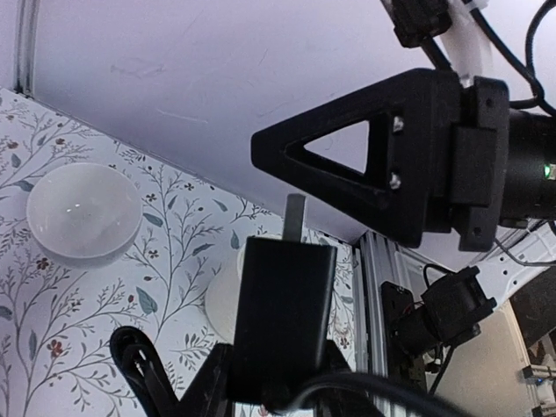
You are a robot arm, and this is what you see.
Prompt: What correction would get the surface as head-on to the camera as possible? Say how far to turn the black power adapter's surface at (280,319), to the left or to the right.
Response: Turn it left by 1 degree.

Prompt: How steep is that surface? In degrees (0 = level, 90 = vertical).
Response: 39 degrees.

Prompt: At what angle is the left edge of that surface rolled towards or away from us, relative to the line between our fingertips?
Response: 0 degrees.

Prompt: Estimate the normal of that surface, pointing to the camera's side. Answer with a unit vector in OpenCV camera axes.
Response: x=0.00, y=-0.30, z=-0.95

